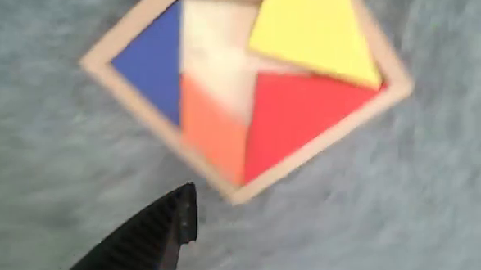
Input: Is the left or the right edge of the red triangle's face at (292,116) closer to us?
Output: Left.
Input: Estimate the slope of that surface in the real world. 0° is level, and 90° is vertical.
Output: 3 deg.
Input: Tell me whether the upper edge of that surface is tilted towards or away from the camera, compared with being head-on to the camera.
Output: Towards.
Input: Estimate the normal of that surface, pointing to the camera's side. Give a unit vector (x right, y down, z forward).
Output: x=0.10, y=0.46, z=-0.88
